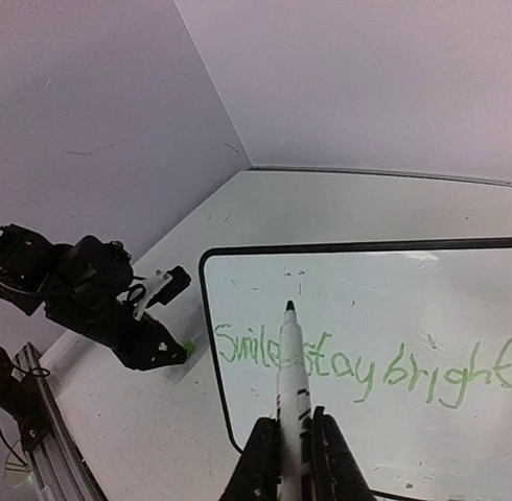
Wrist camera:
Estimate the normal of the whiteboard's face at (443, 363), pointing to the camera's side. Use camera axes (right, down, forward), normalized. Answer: (-0.59, 0.21, -0.78)
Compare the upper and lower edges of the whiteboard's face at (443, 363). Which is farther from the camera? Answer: The lower edge.
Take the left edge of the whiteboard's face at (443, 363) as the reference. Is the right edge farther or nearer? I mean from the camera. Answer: Nearer.
